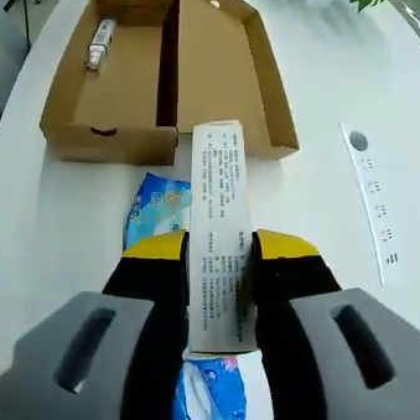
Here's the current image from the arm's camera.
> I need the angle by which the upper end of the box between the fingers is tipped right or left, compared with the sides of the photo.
0 degrees.
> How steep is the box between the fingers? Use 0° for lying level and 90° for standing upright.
5 degrees.
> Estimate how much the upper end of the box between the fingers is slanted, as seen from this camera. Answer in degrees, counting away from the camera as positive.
16
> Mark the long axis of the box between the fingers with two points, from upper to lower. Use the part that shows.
[220, 122] and [219, 354]
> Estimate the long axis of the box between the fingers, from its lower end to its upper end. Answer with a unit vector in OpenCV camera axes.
[0.03, -0.94, 0.33]
